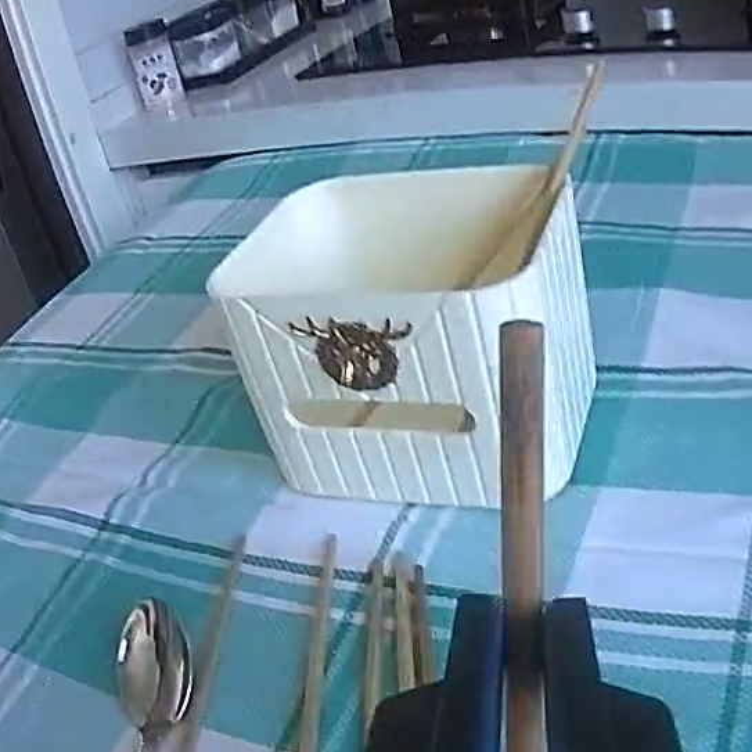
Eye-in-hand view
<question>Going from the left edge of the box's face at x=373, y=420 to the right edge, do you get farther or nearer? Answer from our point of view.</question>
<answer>nearer</answer>
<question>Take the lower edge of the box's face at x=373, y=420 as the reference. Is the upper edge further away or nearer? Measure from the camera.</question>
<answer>nearer</answer>
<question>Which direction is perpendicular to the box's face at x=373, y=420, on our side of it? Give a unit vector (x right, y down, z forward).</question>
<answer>x=-0.35, y=0.61, z=-0.71</answer>
